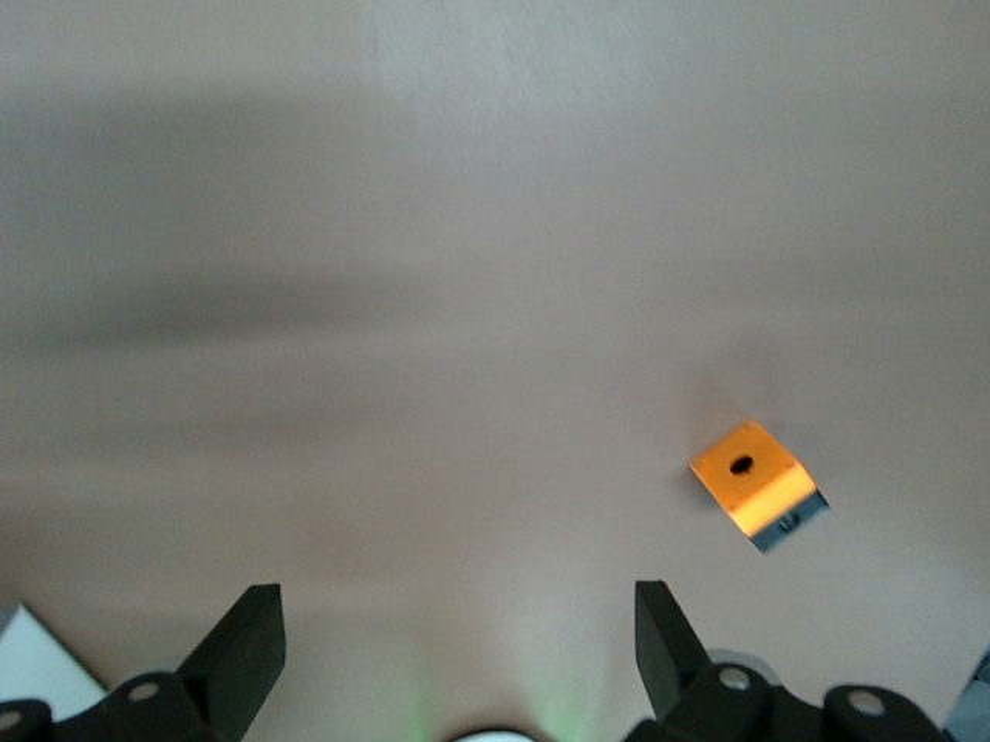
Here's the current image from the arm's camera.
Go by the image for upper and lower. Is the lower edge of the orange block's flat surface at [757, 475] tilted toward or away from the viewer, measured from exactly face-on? Toward the viewer
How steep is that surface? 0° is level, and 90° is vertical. 90°
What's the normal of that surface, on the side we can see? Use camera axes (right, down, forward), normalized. [-0.63, -0.64, -0.44]
